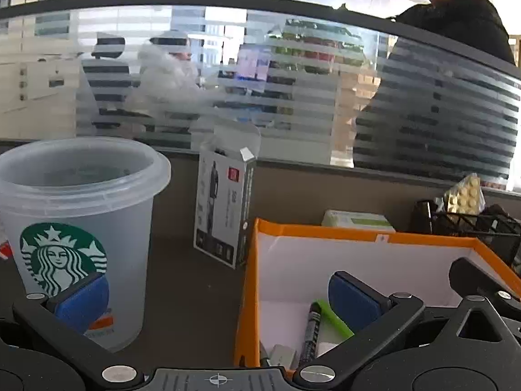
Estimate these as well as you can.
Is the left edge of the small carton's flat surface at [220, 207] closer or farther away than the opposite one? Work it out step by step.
Normal (right, down, forward): [-0.56, 0.26, -0.79]
Result: Farther away

